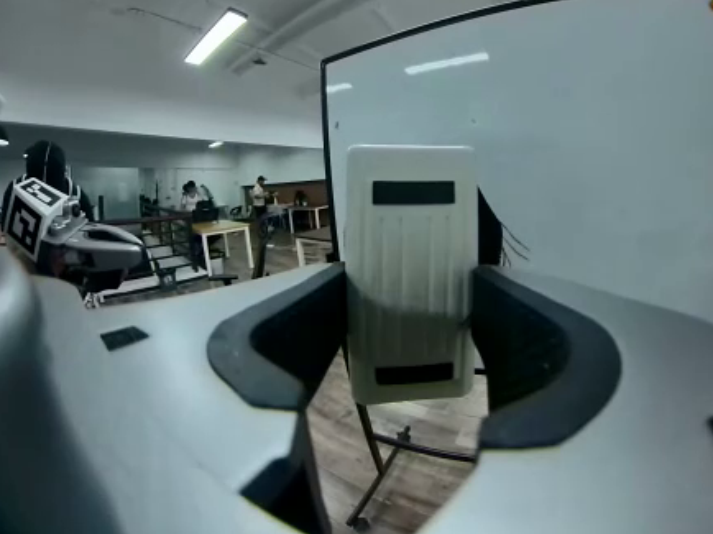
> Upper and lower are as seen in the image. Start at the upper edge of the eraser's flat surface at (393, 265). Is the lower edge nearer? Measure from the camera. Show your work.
Normal (right, down, forward): x=-0.14, y=0.29, z=-0.94
Result: No.
